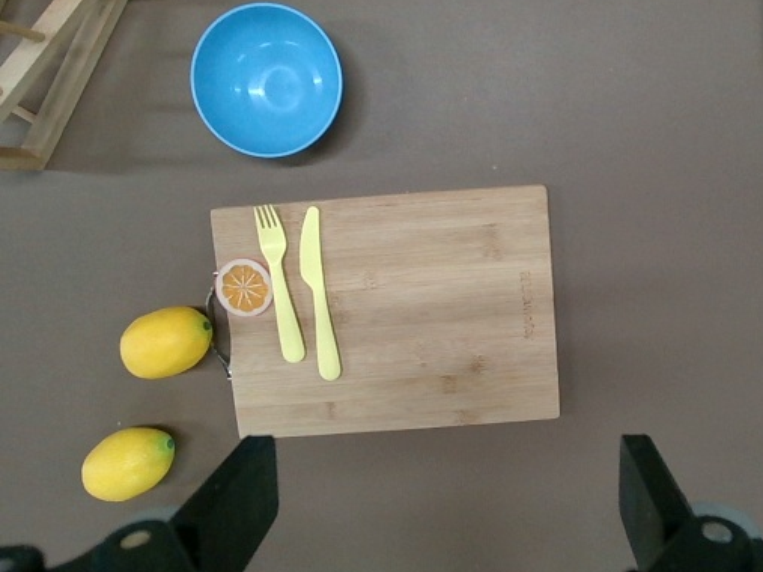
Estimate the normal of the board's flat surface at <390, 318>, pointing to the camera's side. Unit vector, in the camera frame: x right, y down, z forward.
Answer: (-0.16, 0.22, -0.96)
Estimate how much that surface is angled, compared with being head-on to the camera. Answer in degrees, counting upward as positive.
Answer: -16
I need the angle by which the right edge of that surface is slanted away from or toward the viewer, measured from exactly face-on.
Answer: toward the viewer by 9 degrees
